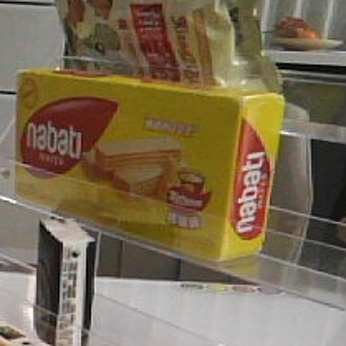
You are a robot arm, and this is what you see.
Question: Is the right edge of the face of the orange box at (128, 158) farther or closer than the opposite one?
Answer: Closer

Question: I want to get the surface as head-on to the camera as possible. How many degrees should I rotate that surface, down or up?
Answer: Turn it up by 6 degrees

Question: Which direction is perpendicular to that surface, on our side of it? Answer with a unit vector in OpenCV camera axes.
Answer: x=-0.68, y=0.08, z=-0.73

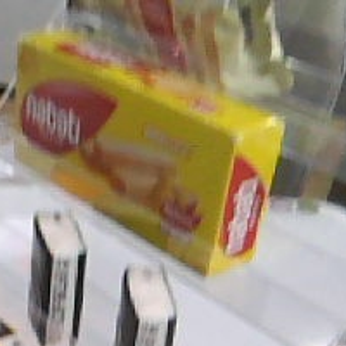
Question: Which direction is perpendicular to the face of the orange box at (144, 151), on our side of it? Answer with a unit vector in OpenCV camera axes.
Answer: x=-0.70, y=0.21, z=-0.68

